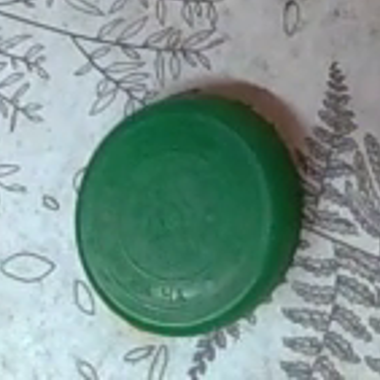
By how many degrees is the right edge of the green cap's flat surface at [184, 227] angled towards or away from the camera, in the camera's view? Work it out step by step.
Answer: Normal (right, down, forward): (-0.30, 0.06, -0.95)
Result: 18 deg towards the camera
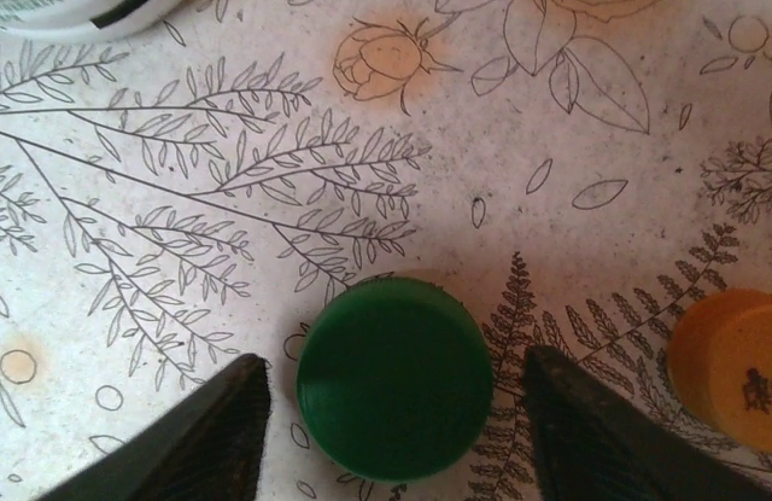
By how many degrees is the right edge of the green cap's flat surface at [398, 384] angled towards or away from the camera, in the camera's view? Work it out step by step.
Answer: Normal (right, down, forward): (-0.04, 0.11, -0.99)
Result: 1 deg towards the camera
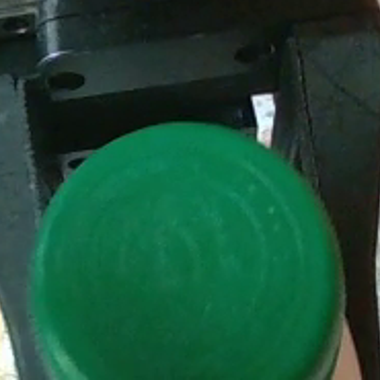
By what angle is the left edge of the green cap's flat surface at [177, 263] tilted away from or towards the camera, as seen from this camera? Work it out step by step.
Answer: Normal (right, down, forward): (-0.04, -0.29, -0.96)
Result: 3 deg away from the camera
